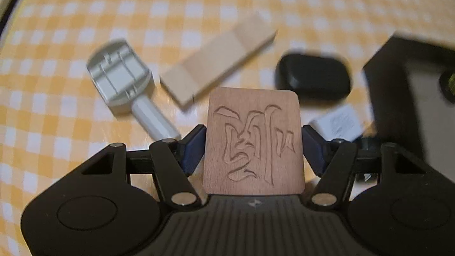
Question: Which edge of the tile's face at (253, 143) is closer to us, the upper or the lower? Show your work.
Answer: Normal (right, down, forward): (-0.01, -0.33, -0.95)
Result: lower

